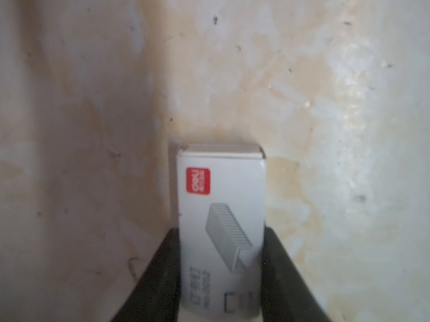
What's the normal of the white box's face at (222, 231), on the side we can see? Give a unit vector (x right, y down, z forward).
[-0.09, 0.30, -0.95]
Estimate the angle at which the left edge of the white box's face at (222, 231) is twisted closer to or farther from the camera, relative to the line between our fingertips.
Farther by 5 deg.
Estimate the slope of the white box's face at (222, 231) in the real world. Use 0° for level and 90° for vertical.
2 deg.
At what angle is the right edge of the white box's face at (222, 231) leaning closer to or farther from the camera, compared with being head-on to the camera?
Closer by 4 deg.
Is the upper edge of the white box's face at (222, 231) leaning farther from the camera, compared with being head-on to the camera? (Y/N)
N
